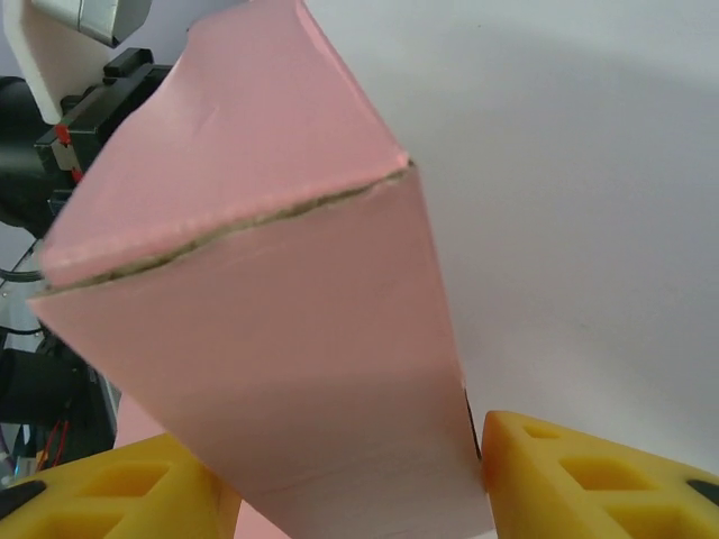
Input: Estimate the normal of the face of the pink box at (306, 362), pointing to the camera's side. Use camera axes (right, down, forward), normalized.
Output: x=0.20, y=0.58, z=-0.79
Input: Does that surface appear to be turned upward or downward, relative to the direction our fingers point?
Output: Down
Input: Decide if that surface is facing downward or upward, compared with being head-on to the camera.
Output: Down
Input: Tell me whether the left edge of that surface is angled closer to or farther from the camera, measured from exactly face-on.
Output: Closer
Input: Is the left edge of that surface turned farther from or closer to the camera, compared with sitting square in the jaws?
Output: Closer
